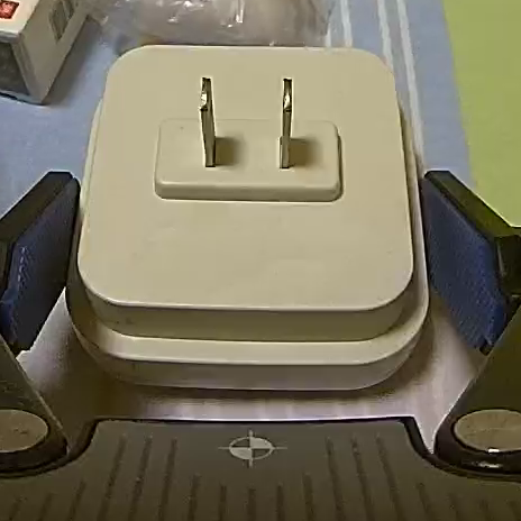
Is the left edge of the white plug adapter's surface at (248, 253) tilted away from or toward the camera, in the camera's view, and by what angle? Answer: 3° away from the camera.
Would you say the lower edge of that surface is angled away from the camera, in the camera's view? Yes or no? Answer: No.
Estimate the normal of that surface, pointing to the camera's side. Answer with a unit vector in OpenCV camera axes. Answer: (-0.03, -0.52, -0.86)
